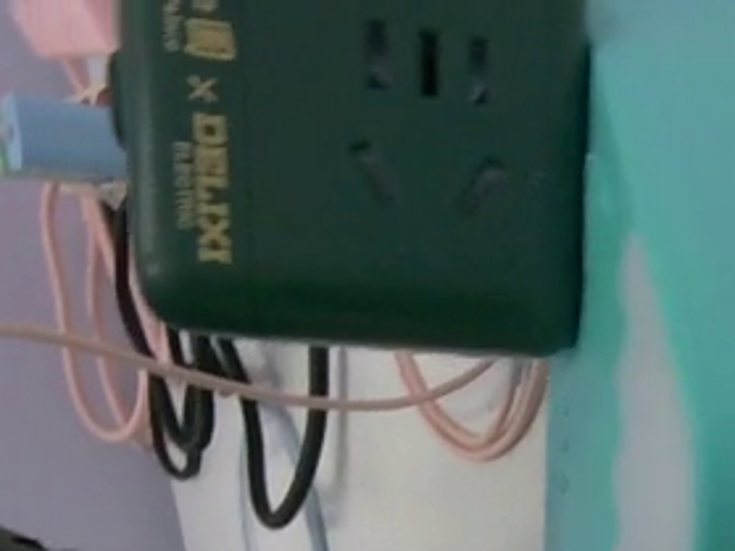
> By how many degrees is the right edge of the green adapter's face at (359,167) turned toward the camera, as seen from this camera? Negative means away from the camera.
5
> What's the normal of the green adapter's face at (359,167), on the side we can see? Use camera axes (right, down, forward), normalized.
x=-0.09, y=-0.06, z=-0.99
